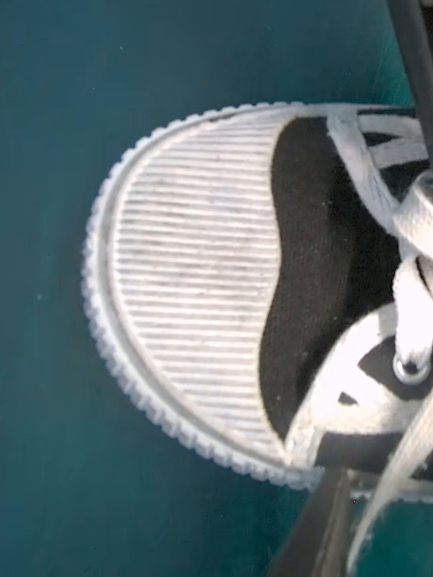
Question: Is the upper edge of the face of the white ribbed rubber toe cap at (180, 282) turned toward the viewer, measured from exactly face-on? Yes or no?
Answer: no

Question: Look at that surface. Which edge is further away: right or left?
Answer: left

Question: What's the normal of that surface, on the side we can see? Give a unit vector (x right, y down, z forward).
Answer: [-0.36, -0.12, -0.93]

